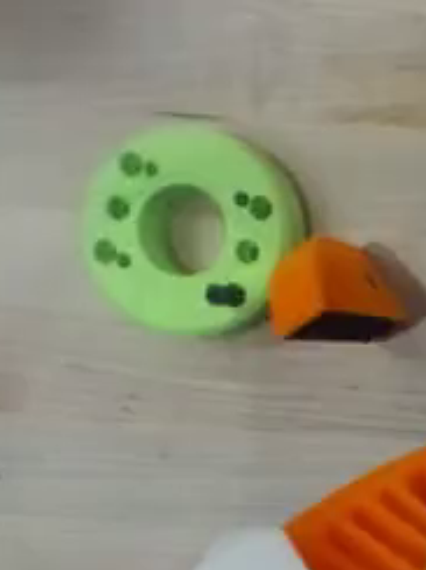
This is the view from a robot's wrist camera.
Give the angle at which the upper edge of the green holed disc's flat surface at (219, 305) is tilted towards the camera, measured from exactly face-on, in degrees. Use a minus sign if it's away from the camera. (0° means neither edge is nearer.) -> -3
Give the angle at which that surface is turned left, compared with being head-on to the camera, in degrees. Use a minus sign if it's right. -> 27
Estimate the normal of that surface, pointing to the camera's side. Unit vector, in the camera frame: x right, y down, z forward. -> x=-0.46, y=-0.06, z=-0.88
